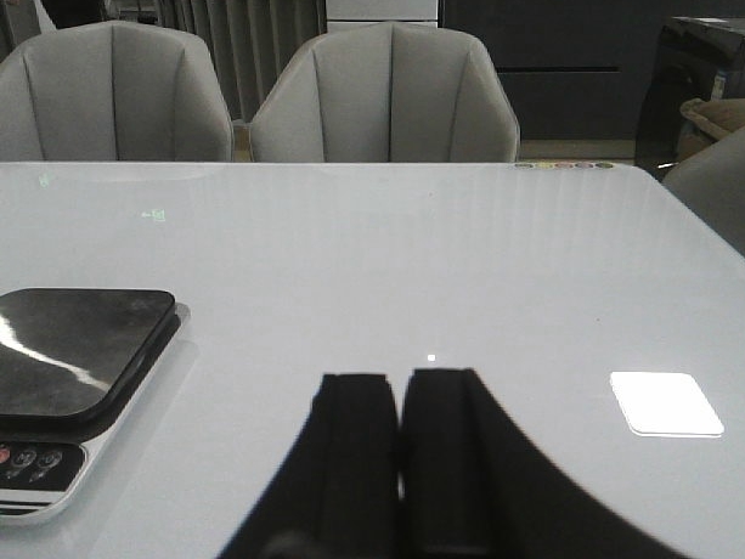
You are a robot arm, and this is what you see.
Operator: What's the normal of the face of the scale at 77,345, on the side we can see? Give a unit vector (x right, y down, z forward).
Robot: (-0.02, -0.88, -0.48)
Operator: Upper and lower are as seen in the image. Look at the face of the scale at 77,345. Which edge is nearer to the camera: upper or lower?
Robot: lower
